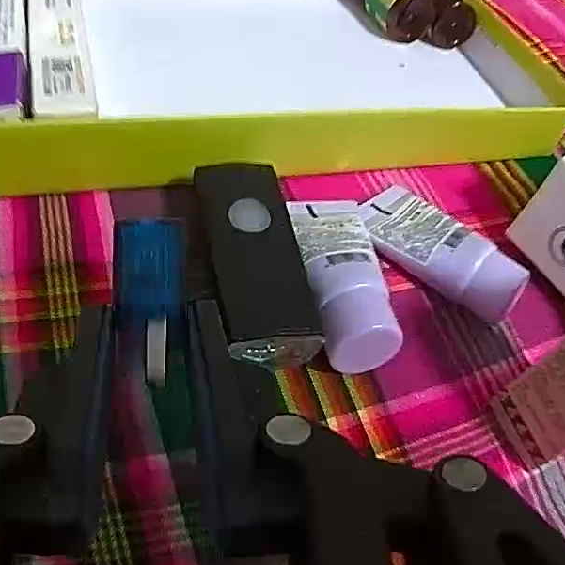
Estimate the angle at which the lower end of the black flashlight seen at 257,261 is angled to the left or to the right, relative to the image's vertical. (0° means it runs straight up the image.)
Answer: To the right by 14 degrees
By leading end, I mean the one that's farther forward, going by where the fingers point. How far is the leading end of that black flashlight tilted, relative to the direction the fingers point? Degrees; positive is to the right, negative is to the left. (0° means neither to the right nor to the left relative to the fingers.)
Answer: -6
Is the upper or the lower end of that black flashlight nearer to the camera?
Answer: The lower end
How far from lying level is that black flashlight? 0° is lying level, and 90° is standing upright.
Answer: 0 degrees
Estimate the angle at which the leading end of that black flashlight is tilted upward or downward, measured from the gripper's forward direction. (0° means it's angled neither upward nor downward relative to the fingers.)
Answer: Upward by 30 degrees
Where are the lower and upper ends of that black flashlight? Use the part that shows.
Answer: 282,365 and 229,158
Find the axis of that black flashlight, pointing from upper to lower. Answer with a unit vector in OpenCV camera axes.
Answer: (0.24, 0.83, -0.50)
